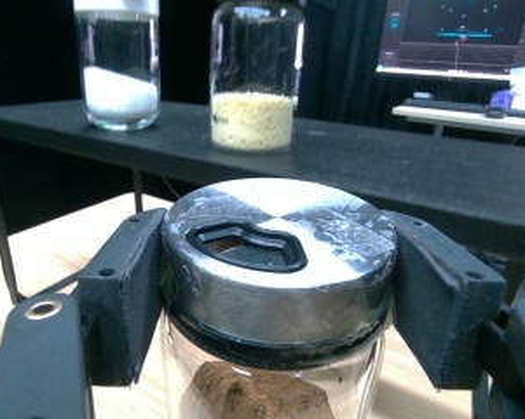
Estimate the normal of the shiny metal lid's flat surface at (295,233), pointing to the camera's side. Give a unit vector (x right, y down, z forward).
x=0.05, y=-0.90, z=-0.44

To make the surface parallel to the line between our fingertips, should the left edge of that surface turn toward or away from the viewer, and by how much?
Turn it 1 degree away from the viewer.

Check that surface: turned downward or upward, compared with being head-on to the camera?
Up.

